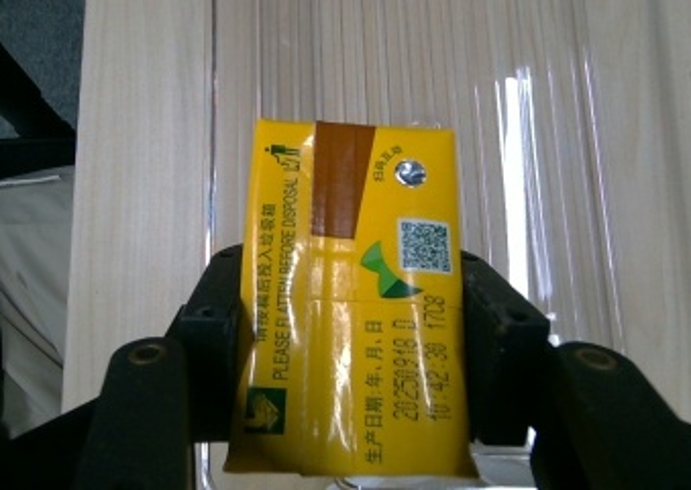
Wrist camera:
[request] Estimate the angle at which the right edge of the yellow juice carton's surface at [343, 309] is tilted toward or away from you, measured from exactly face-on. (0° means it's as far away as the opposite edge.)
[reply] 4 degrees away
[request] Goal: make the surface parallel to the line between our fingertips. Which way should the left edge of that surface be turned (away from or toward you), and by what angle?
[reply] turn it 2 degrees toward me
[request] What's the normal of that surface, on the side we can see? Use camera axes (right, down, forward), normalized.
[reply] x=0.07, y=-0.23, z=-0.97
